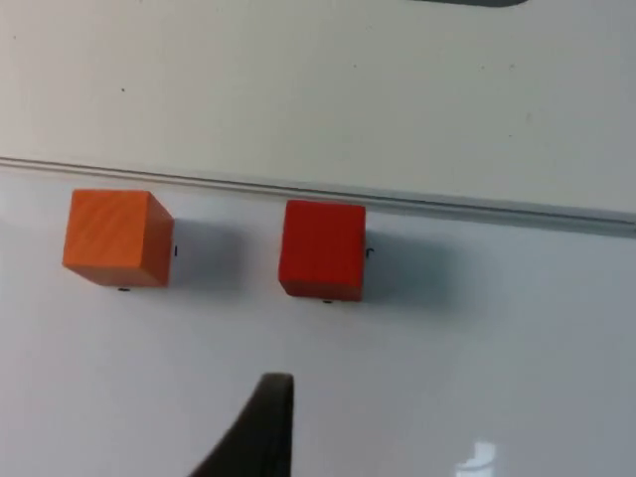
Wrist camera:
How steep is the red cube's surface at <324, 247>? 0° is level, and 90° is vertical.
1°
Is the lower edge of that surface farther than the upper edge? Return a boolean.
false
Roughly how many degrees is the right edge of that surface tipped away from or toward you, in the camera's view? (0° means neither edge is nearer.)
toward by 5°
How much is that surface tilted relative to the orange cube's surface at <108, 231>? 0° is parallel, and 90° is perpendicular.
1°
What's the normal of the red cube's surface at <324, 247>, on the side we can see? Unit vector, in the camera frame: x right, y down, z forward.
x=-0.10, y=-0.30, z=-0.95
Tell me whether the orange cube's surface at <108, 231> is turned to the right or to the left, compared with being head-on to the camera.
left
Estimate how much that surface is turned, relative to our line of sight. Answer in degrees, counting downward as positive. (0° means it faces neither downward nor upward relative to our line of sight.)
-20
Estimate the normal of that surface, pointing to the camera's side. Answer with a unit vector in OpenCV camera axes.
x=-0.08, y=-0.31, z=-0.95
